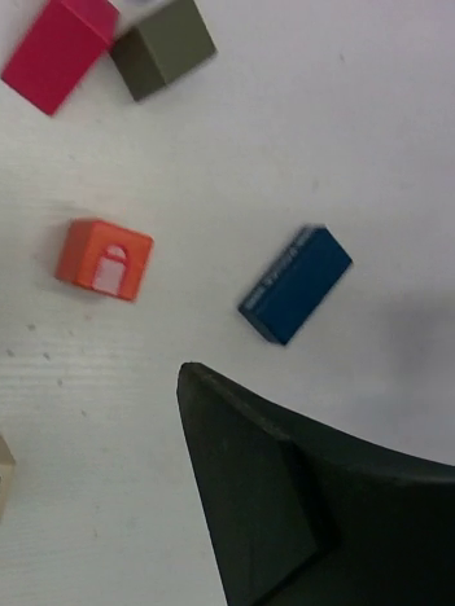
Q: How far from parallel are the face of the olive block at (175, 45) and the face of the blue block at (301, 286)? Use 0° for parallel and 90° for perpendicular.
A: 2 deg
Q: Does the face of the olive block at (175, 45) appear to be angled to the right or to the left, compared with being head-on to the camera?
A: right
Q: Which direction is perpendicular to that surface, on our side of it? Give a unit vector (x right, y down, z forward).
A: (0.57, 0.13, -0.81)
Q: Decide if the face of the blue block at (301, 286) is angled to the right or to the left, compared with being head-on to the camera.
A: right
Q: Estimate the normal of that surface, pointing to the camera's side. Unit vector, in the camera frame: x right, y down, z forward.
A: (0.55, 0.11, -0.83)
